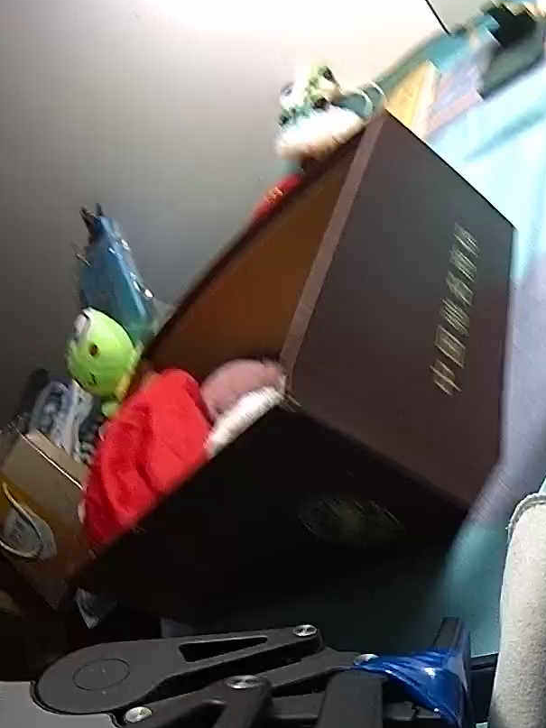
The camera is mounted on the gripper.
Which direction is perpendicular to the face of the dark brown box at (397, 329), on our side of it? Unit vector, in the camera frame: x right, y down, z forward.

[0.53, -0.40, -0.75]

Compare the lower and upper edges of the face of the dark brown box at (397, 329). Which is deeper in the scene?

Upper

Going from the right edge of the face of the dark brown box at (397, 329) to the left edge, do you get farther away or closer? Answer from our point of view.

Closer

